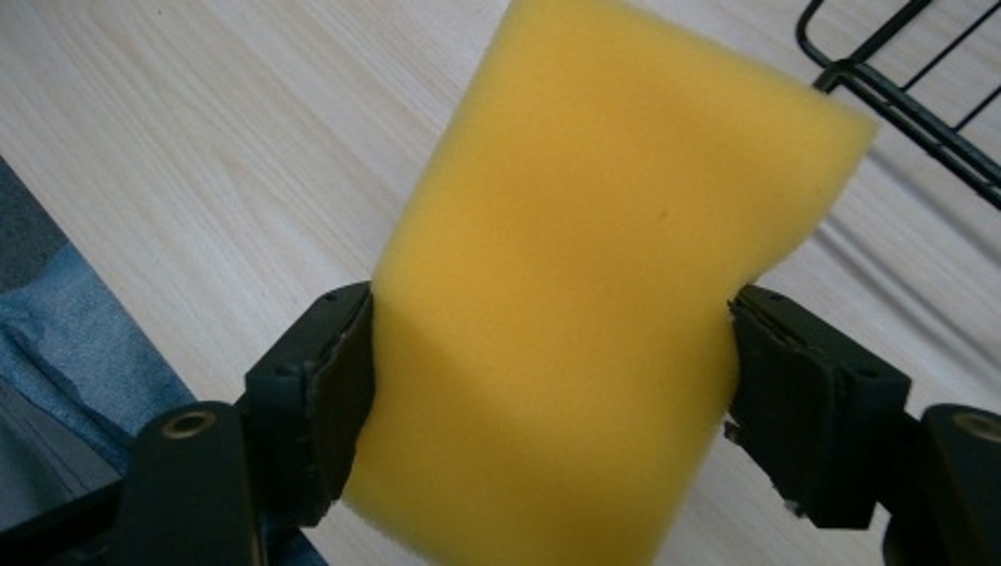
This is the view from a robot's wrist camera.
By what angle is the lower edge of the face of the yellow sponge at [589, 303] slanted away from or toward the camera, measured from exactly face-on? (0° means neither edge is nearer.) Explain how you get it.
Normal (right, down, forward): x=-0.07, y=0.02, z=-1.00
Result: away from the camera by 3°

